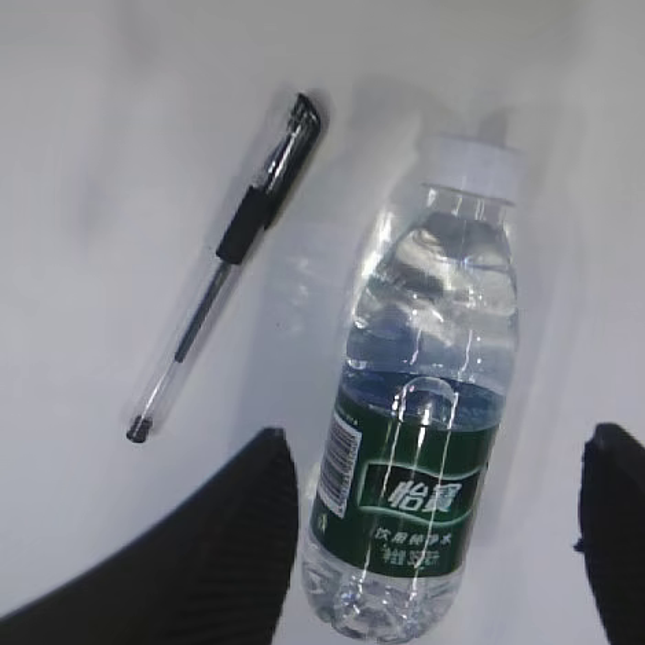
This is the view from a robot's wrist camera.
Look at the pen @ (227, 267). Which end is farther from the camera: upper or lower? lower
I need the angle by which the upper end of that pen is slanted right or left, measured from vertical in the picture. 29° right
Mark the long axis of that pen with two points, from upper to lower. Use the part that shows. (316, 102) and (131, 441)
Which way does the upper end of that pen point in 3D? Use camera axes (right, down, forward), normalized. x=0.47, y=-0.82, z=-0.32
